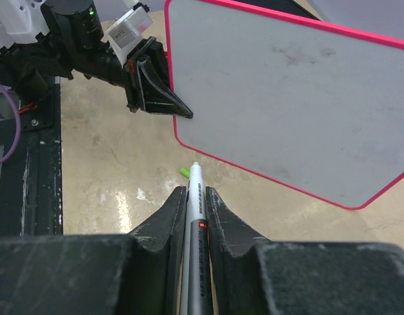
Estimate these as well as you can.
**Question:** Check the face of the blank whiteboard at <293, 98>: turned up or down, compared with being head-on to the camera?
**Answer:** down

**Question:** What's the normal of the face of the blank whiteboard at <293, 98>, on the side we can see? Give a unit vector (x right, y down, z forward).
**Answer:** [-0.42, 0.74, -0.53]

